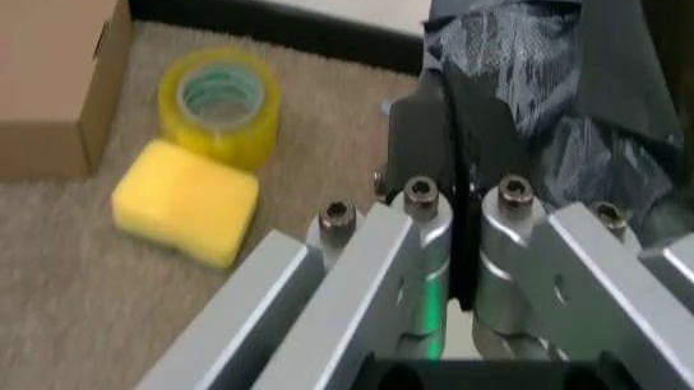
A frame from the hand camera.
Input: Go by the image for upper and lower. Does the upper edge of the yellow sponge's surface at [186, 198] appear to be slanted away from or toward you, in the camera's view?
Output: Away.
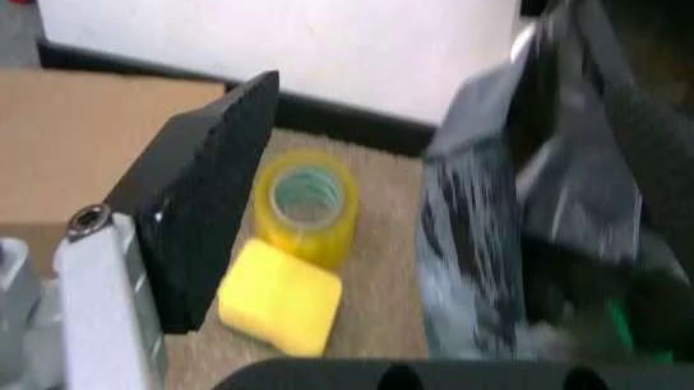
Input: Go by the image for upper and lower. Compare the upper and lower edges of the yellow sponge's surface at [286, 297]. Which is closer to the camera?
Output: Lower.
